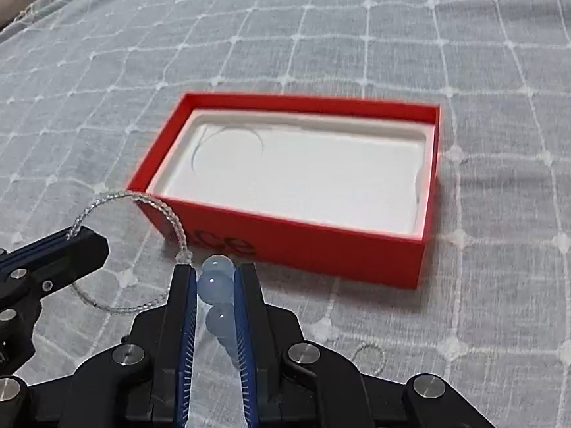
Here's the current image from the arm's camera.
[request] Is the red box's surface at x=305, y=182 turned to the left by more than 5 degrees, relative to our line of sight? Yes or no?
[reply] Yes
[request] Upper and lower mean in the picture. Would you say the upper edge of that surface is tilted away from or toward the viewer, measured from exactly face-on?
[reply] Away from the viewer
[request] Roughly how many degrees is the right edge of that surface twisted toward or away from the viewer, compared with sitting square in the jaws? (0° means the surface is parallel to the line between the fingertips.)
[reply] Toward the viewer by 22 degrees
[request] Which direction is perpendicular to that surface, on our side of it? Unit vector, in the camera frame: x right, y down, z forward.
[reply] [-0.24, -0.50, -0.83]
